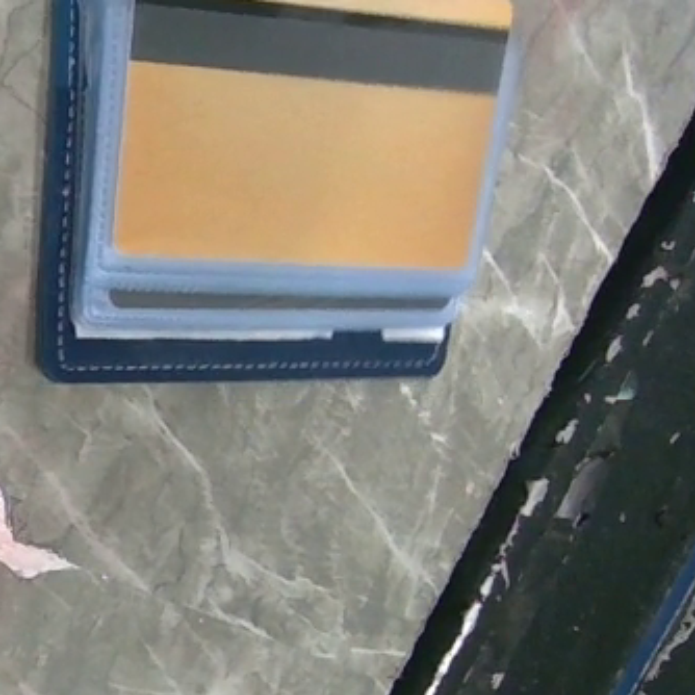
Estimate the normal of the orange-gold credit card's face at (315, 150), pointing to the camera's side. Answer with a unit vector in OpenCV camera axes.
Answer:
(0.66, 0.11, -0.74)
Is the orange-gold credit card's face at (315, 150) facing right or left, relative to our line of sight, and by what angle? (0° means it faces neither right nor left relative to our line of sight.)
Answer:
right by 39 degrees
